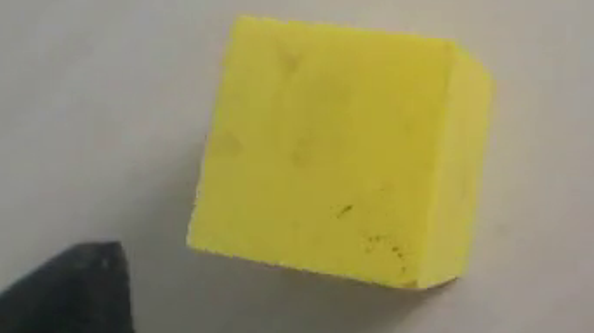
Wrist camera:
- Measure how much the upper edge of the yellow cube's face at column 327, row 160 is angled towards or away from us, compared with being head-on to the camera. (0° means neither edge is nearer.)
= Away from us by 7 deg.
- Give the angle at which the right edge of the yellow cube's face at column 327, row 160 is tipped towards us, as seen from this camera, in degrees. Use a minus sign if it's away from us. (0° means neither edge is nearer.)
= 20
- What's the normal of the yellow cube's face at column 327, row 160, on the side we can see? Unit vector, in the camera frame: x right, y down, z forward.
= x=-0.37, y=-0.11, z=-0.92
